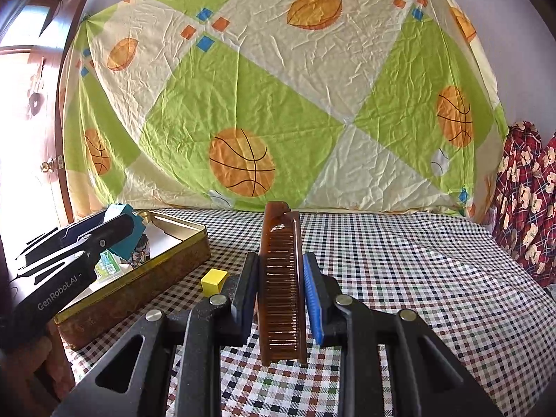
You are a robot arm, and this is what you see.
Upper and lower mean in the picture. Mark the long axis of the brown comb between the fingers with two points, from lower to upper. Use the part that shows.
282,365 and 280,201
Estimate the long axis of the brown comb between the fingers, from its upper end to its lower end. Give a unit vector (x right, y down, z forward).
x=0.01, y=0.83, z=-0.56
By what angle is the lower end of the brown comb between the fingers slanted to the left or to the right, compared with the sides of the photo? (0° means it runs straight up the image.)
to the right by 1°
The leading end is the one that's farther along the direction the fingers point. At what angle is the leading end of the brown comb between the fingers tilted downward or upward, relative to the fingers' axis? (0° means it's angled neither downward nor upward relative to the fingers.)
upward by 39°
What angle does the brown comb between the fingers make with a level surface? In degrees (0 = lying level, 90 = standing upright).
36°
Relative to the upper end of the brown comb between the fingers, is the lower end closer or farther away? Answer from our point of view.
closer
